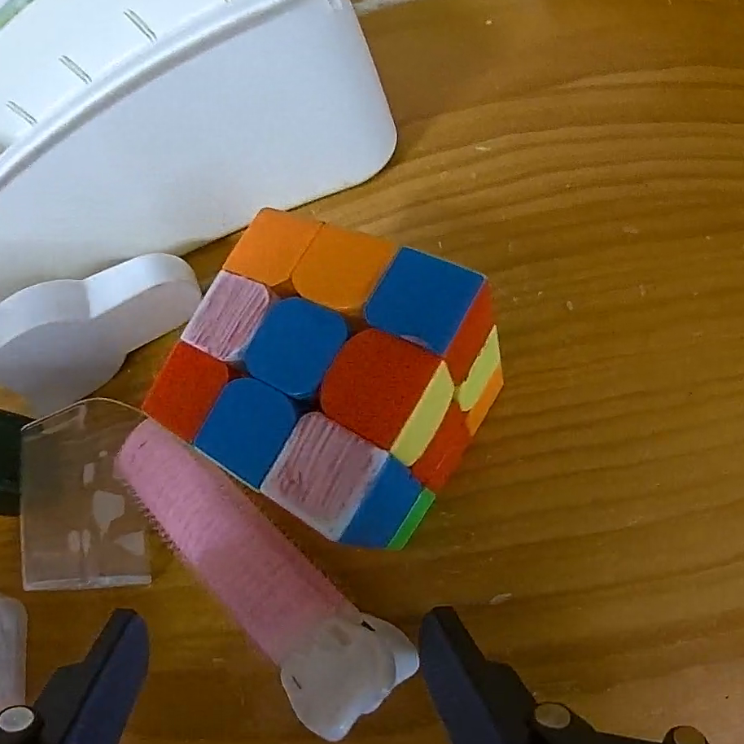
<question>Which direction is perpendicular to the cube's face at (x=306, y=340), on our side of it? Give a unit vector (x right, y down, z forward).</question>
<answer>[-0.28, -0.33, -0.90]</answer>
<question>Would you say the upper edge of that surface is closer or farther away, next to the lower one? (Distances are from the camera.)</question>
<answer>Farther away.</answer>
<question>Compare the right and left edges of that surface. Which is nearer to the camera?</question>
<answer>The right edge.</answer>
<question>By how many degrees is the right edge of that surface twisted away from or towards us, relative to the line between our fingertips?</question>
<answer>26° towards us.</answer>
